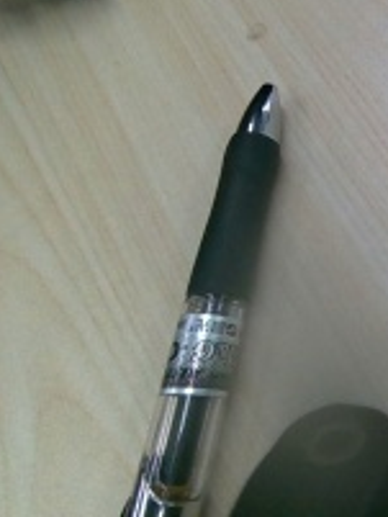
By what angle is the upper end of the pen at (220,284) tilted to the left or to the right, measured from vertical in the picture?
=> to the right by 14 degrees
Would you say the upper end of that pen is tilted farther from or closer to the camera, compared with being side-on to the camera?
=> farther from the camera
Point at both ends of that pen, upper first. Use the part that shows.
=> (271,86) and (162,516)
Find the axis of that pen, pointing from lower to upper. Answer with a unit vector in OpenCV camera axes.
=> [0.21, -0.94, 0.26]
